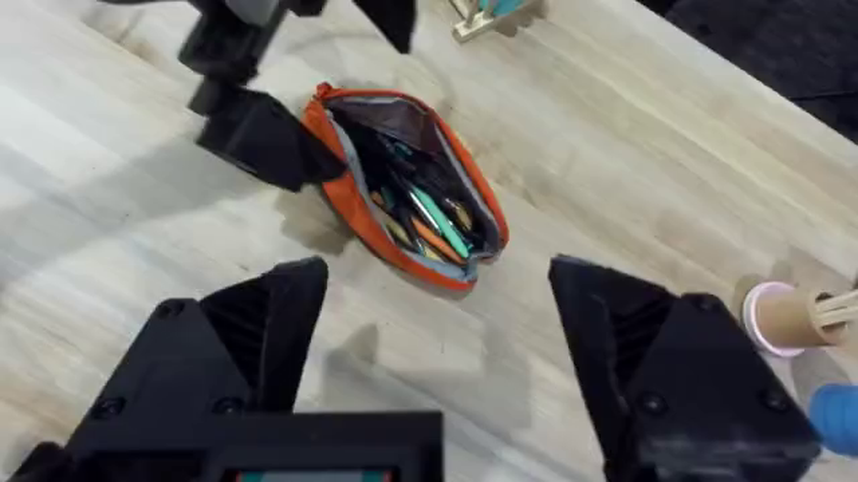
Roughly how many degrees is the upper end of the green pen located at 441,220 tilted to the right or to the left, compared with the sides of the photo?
Left by 37 degrees

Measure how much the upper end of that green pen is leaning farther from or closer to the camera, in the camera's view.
Farther by 3 degrees

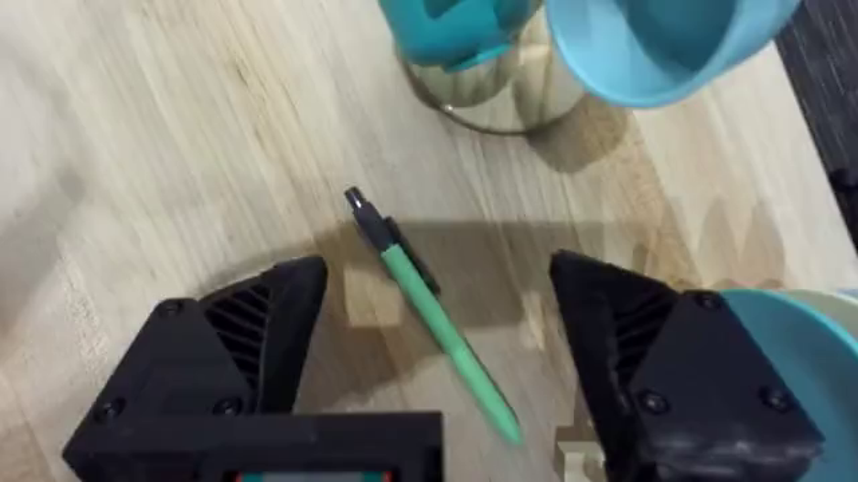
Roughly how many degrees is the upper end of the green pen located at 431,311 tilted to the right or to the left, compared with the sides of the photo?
Left by 34 degrees

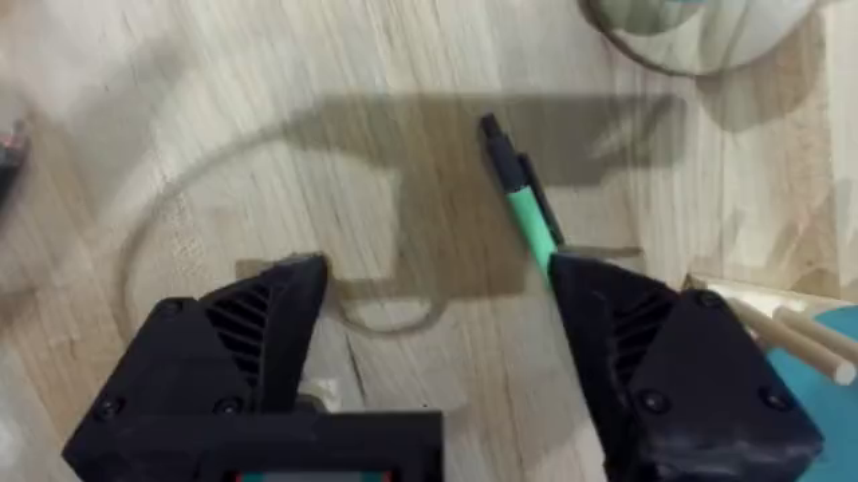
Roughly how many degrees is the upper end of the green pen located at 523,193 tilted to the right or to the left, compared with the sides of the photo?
Left by 26 degrees

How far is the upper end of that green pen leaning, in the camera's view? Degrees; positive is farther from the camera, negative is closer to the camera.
-14

